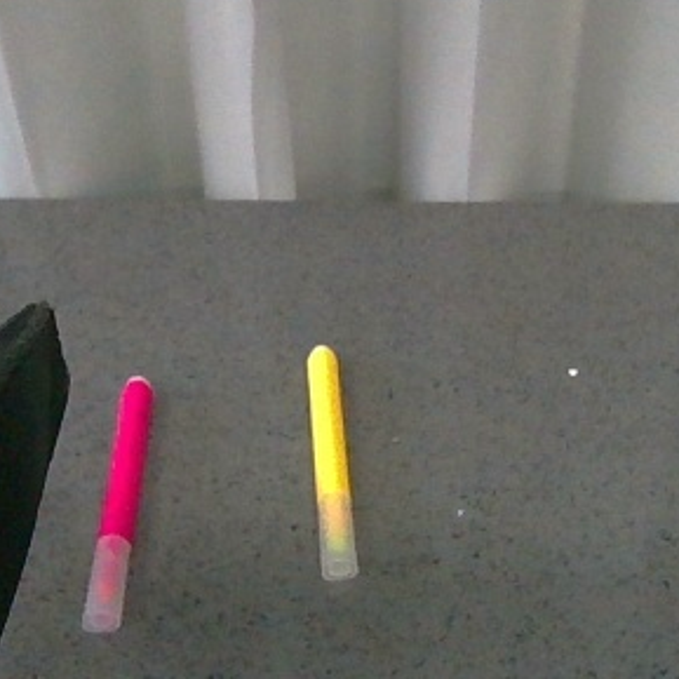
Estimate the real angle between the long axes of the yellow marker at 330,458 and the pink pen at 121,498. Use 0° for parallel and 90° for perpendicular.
4°.

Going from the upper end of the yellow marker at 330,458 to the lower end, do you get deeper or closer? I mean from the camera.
Closer.

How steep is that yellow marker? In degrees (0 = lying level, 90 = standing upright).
8°.

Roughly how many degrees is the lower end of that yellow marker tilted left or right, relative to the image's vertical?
5° right.

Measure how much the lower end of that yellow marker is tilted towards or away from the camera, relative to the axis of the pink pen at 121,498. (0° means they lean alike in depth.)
3° away from the camera.

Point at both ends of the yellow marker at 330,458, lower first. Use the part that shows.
341,579 and 320,346

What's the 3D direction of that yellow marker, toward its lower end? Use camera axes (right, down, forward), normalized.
(0.09, 0.75, -0.66)

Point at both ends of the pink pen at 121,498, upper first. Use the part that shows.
141,377 and 100,631

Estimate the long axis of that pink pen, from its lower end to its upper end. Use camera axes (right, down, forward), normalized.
(-0.05, -0.71, 0.70)

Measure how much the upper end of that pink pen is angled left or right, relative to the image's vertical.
9° right.

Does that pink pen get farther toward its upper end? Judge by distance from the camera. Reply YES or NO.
YES

